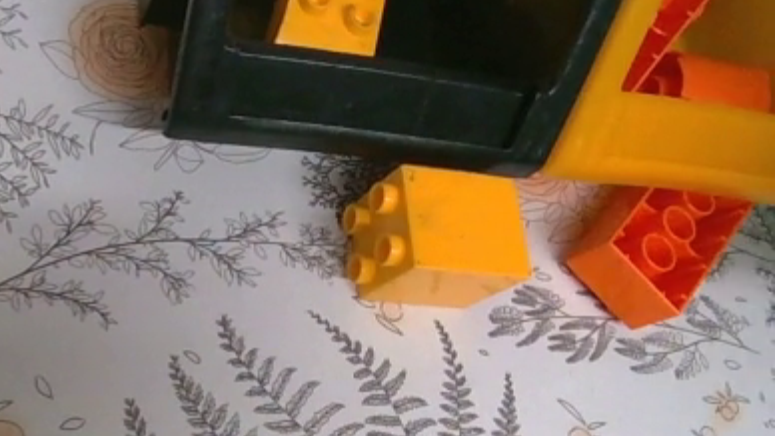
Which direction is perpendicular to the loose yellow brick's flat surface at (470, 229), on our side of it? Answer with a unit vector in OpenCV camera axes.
x=0.50, y=-0.37, z=-0.78

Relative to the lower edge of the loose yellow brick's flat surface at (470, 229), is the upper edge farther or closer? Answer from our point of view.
farther

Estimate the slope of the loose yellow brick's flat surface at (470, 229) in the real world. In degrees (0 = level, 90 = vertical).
1°

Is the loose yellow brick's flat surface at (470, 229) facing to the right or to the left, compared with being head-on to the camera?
right

